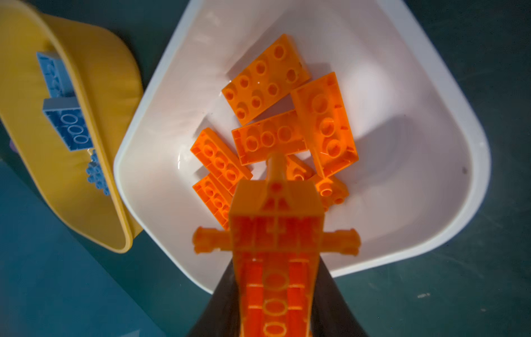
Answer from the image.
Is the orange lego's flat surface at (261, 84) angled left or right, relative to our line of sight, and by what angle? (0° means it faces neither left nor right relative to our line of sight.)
20 degrees left

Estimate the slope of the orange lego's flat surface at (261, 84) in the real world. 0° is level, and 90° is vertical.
7 degrees

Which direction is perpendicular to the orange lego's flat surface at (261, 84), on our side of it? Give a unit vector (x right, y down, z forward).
(-0.32, 0.54, -0.78)

